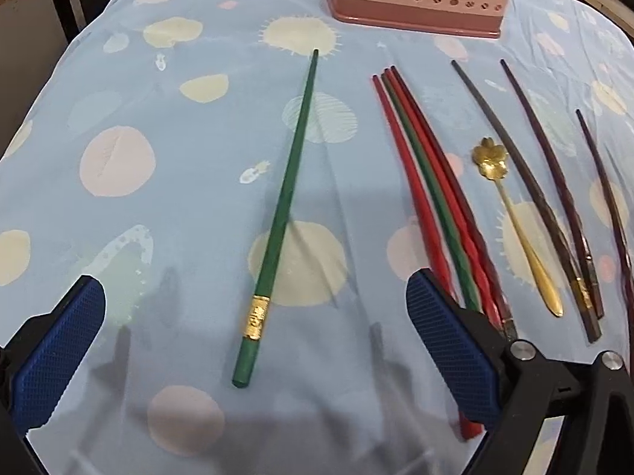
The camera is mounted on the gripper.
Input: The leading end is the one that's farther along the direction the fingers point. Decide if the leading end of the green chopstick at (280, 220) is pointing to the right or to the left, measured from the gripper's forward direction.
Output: To the right.
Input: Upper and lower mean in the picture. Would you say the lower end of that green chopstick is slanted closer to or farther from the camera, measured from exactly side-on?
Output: Closer to the camera.
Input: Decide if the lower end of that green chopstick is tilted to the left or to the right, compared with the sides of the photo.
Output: To the left.
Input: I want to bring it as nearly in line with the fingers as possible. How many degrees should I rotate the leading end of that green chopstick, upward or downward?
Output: Turn it downward by 33°.
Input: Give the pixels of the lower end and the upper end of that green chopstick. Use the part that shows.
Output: (238, 387) and (316, 50)
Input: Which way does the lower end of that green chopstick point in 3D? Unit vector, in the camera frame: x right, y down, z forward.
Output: x=-0.13, y=0.84, z=-0.52
